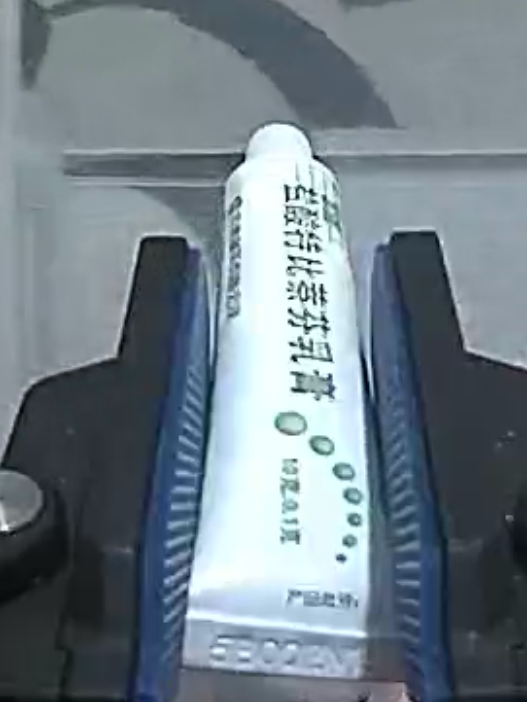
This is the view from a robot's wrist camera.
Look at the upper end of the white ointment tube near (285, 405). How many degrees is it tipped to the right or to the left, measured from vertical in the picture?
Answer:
To the left by 1°.
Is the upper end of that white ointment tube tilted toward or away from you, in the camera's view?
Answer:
Away from me.
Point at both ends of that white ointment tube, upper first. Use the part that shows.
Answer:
(281, 125) and (290, 683)
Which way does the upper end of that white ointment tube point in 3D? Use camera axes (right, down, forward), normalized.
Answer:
(0.01, -0.67, 0.74)
